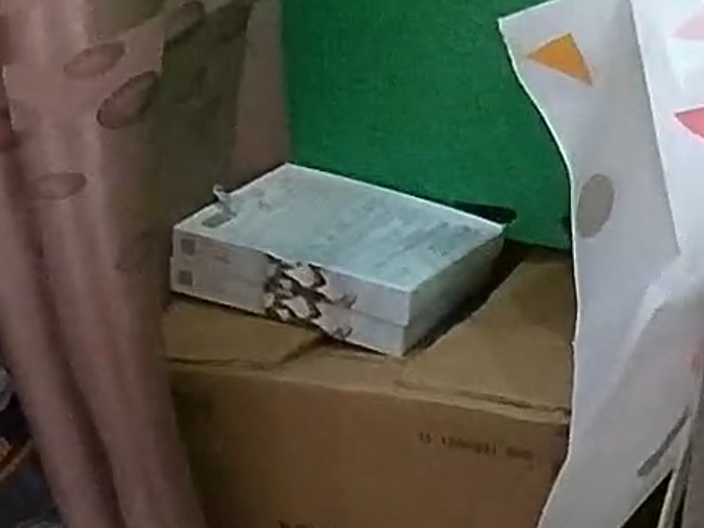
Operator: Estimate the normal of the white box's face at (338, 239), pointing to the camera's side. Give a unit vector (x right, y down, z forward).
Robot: (0.05, -0.86, -0.50)
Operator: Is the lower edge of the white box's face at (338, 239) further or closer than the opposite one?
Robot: Closer
